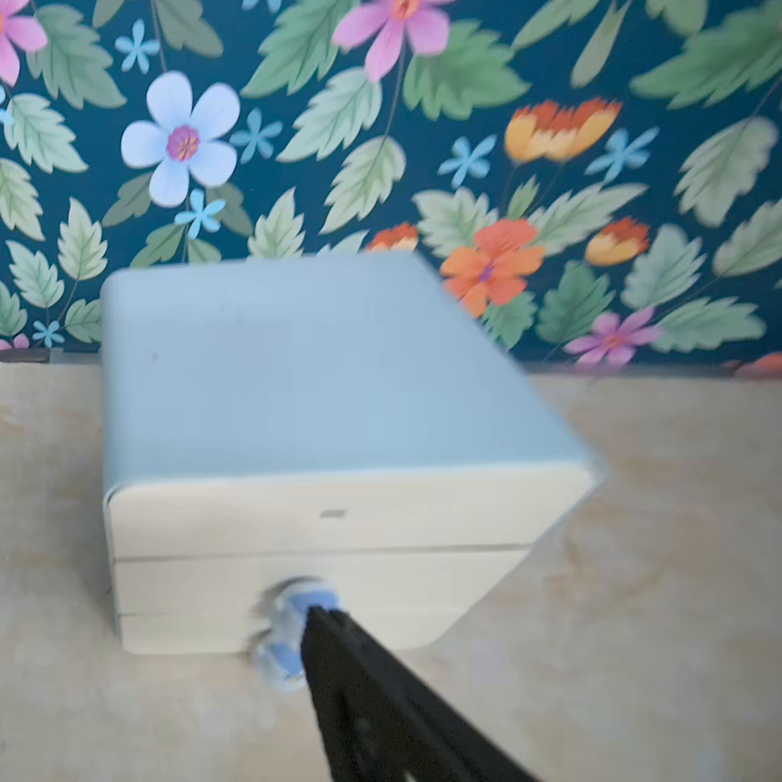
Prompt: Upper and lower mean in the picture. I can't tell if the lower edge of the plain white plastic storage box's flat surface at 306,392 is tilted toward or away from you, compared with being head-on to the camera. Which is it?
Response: Toward

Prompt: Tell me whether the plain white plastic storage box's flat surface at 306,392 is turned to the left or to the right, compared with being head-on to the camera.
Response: Right

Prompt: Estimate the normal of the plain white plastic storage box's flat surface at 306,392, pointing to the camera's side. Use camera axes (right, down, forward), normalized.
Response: x=0.29, y=-0.70, z=-0.65

